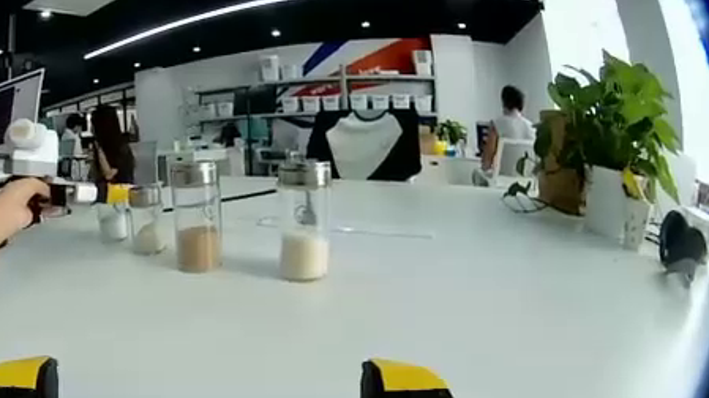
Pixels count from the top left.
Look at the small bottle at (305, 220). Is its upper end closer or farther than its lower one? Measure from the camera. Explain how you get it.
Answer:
Ends: upper (305, 159); lower (302, 280)
Axis, lower to upper (right, down, forward): [0.04, -0.98, -0.17]
Result: closer
